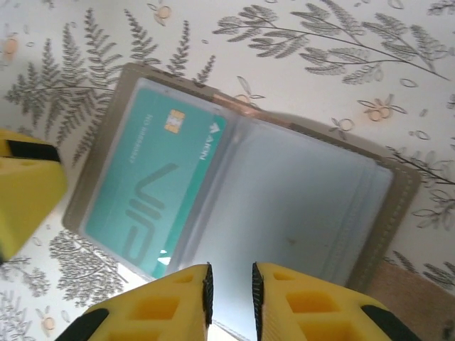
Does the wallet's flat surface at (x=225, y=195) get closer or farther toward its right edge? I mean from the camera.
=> closer
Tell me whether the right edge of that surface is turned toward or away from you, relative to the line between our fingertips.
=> toward
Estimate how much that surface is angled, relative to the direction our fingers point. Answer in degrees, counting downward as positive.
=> -28
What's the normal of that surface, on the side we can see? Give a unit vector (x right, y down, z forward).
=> [-0.29, -0.04, -0.95]
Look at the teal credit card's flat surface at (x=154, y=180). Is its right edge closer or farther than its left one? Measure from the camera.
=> closer
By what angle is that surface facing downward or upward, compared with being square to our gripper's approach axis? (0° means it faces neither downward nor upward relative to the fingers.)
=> 29 deg up
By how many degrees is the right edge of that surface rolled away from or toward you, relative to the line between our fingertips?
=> 18 deg toward
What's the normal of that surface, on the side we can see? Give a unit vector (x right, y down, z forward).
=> [-0.31, -0.06, -0.95]
